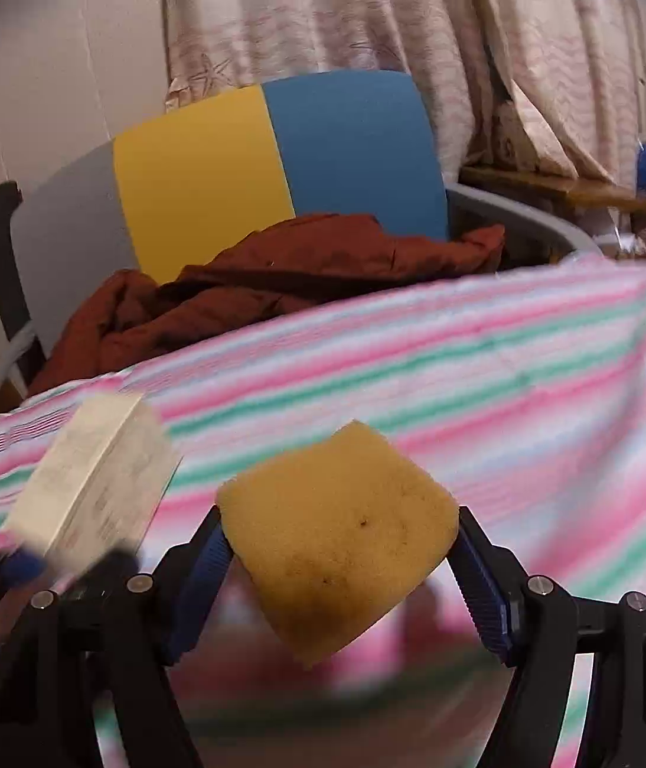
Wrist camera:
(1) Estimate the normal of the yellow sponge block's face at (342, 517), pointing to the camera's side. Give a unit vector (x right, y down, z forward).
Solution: (-0.01, -0.78, -0.63)
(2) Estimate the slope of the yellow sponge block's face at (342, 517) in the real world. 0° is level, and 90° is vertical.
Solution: 10°
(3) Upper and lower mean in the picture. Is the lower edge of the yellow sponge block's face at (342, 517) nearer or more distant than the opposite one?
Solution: nearer
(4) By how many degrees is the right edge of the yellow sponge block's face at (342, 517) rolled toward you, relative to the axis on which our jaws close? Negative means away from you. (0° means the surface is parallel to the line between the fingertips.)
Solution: -1
